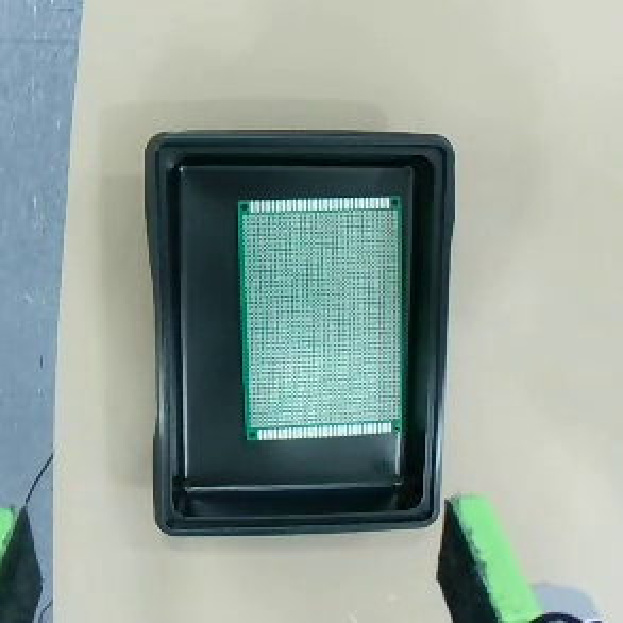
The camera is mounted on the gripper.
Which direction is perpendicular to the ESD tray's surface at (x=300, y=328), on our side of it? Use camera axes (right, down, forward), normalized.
[0.12, 0.19, -0.98]
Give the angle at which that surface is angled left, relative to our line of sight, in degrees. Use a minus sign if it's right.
-6
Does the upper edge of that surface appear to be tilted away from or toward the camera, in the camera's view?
toward
